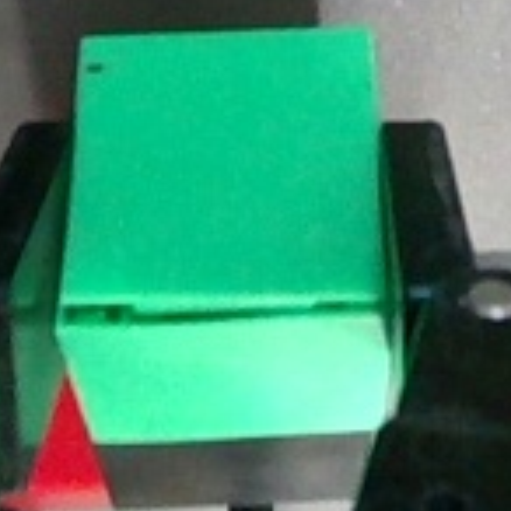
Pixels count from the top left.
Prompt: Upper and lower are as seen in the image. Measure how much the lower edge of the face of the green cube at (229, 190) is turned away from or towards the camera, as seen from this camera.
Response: Towards by 31 degrees

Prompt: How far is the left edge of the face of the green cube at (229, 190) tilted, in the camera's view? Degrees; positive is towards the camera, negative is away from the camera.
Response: -4

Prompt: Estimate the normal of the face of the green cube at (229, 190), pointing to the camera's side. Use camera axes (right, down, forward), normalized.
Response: (-0.05, -0.47, -0.88)

